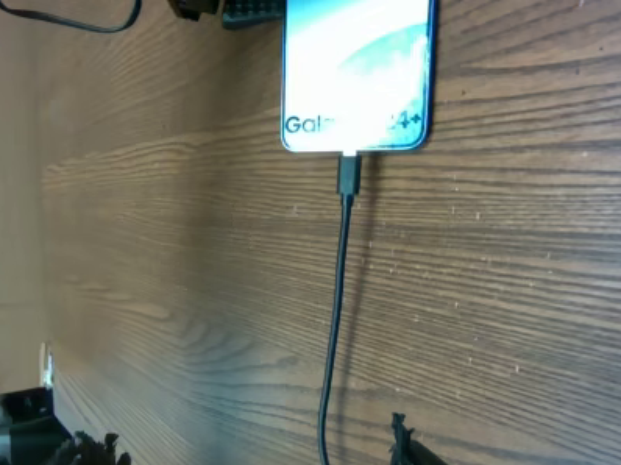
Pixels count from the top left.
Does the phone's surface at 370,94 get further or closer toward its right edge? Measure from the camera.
Closer
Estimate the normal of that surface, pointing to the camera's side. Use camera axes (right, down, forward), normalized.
[-0.69, -0.01, -0.72]
